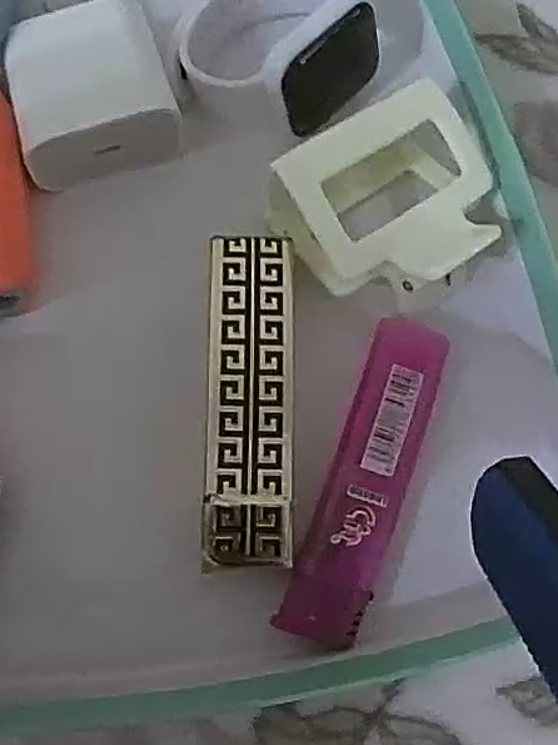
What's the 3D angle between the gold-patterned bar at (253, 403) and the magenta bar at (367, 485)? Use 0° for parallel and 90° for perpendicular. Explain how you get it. Ends: lower (247, 571); upper (256, 234)
Axis, upper to lower (right, down, forward): (-0.01, 0.97, -0.23)
Other ends: upper (413, 319); lower (312, 647)
Other axis, lower to upper: (0.29, -0.93, 0.22)
Result: 16°.
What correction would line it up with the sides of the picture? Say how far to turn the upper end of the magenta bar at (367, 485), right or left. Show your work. Ends: upper (413, 319); lower (312, 647)
Result: Turn it left by 17°.
